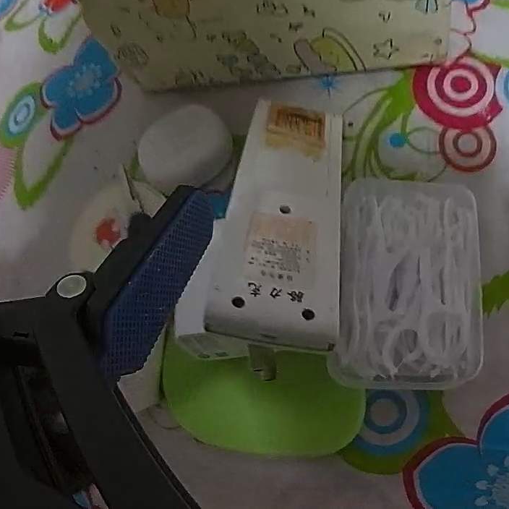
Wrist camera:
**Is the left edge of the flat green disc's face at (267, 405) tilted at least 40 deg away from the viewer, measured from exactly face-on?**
No

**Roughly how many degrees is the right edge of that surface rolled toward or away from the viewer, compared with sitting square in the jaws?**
3 deg toward the viewer

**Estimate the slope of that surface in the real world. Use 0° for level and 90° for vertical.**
2 deg

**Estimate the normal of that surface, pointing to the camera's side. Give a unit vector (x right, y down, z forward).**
(-0.31, -0.31, -0.90)

